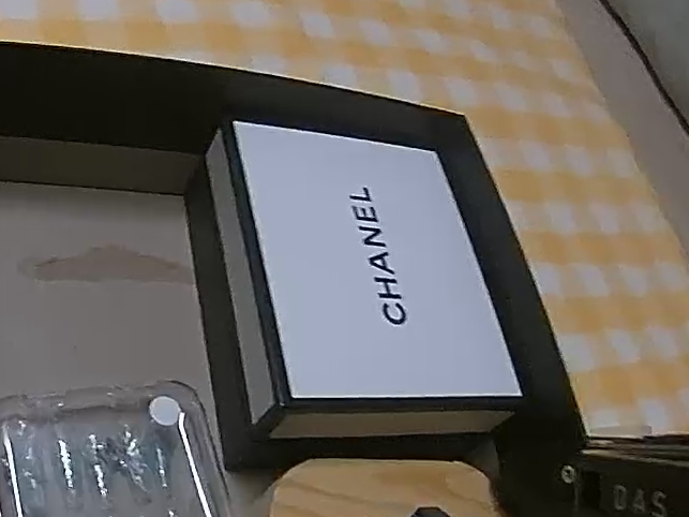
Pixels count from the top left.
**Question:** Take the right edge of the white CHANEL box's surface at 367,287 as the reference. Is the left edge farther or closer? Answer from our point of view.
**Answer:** Closer

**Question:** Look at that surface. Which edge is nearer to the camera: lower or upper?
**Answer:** The lower edge

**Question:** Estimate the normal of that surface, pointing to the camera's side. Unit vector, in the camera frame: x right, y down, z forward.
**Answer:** [0.43, -0.56, -0.71]

